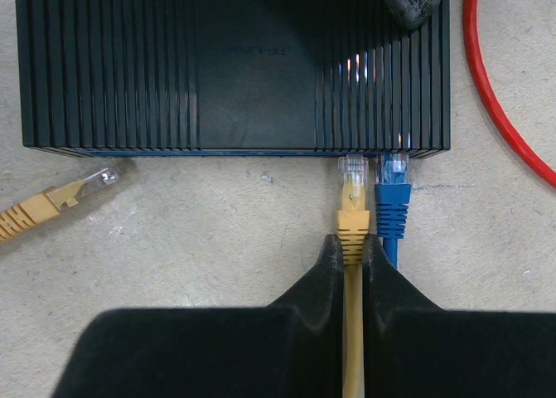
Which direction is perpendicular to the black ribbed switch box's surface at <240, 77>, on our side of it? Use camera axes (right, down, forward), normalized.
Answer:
(-0.06, 0.04, -1.00)
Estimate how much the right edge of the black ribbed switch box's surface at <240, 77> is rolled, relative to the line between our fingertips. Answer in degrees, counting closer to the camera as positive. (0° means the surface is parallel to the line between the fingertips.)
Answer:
-9
